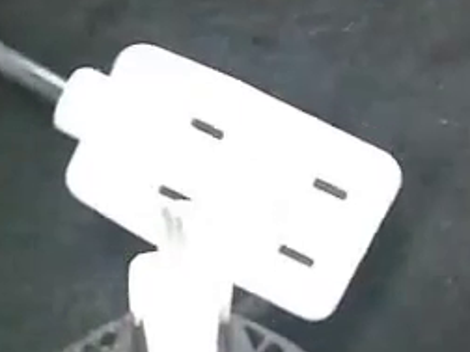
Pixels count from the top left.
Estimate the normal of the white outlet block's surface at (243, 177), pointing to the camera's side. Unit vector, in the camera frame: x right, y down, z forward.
(-0.06, -0.07, -1.00)
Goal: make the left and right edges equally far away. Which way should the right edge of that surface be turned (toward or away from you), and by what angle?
turn it 3 degrees away from me
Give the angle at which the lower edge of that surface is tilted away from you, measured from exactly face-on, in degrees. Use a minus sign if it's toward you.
-4
